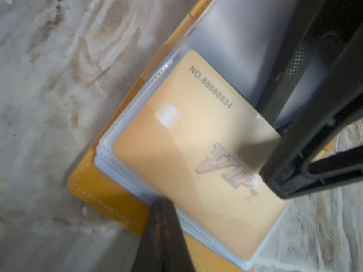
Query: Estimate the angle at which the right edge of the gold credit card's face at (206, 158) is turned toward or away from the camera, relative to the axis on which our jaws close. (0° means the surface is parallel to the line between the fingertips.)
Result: 8° away from the camera
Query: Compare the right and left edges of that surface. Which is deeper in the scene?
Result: The right edge
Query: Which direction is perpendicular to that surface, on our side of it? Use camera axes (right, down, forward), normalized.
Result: (0.24, 0.22, -0.95)
